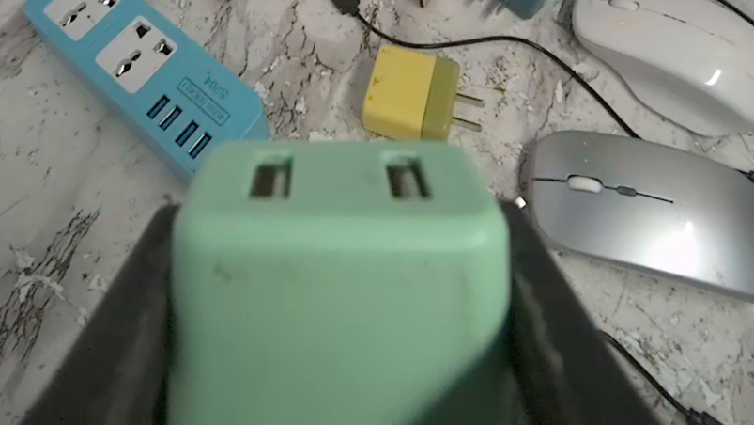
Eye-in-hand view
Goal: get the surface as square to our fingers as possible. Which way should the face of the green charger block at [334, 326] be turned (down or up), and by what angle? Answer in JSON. {"turn": "down", "degrees": 24}
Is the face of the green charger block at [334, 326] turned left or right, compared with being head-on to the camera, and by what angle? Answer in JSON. {"direction": "right", "degrees": 3}
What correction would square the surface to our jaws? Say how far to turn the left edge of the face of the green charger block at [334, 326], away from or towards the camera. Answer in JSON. {"turn": "away", "degrees": 2}
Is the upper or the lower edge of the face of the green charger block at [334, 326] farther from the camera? Lower
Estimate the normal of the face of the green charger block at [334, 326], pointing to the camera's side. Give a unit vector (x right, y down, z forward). x=0.10, y=0.50, z=-0.86
